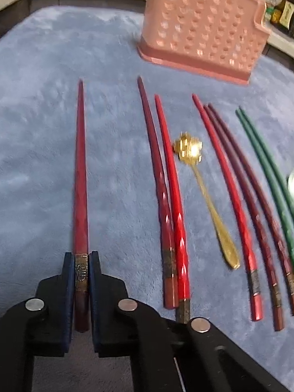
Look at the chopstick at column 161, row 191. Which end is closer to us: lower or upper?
The lower end.
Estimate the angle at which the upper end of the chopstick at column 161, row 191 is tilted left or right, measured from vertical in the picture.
Left by 8°.
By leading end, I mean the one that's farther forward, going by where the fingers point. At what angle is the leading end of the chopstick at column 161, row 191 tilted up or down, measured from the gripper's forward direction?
Up by 45°.
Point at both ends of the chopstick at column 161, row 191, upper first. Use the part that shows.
column 138, row 76 and column 171, row 309
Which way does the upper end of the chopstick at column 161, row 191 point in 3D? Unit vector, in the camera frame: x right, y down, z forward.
(-0.09, -0.86, 0.50)
